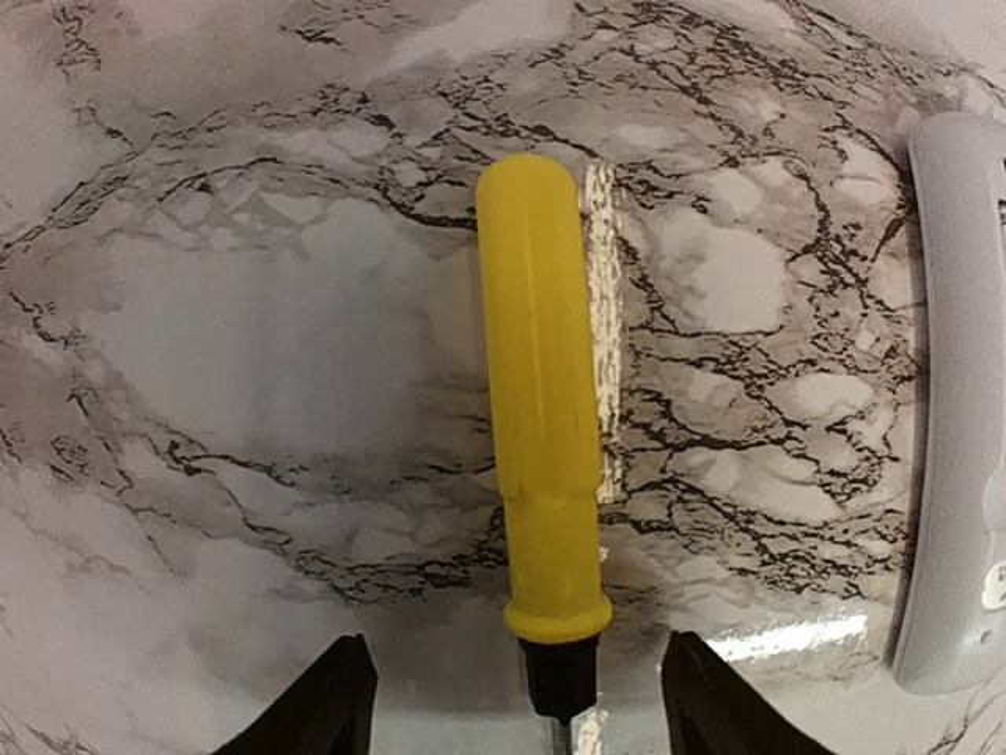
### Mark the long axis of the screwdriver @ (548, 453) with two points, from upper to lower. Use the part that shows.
(525, 154) and (563, 752)

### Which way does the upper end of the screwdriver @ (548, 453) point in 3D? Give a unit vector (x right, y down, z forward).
x=-0.07, y=-1.00, z=-0.02

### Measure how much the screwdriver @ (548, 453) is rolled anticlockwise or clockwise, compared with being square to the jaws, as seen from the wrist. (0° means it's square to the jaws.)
anticlockwise by 3 deg

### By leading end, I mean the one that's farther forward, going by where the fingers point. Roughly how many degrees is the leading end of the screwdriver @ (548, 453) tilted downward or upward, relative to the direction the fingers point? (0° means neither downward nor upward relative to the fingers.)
up by 69 deg

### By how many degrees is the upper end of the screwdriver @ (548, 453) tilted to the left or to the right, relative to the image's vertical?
left by 4 deg

